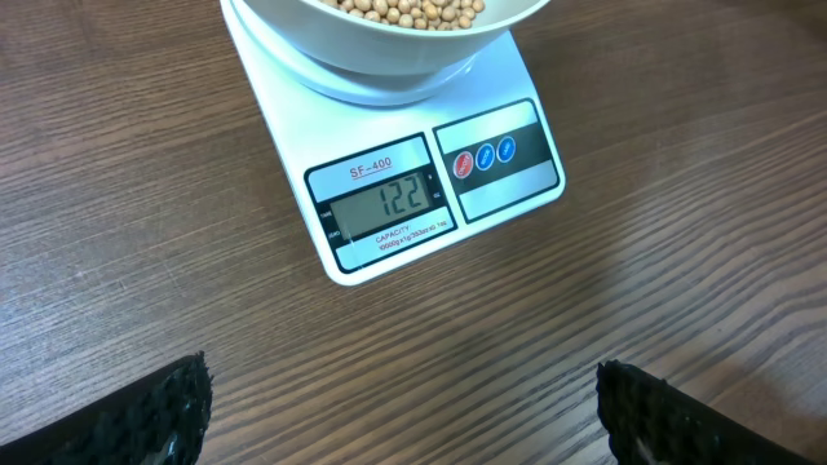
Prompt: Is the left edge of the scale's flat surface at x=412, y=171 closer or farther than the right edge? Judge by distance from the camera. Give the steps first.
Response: Normal (right, down, forward): [0.30, -0.04, -0.95]
Result: Closer

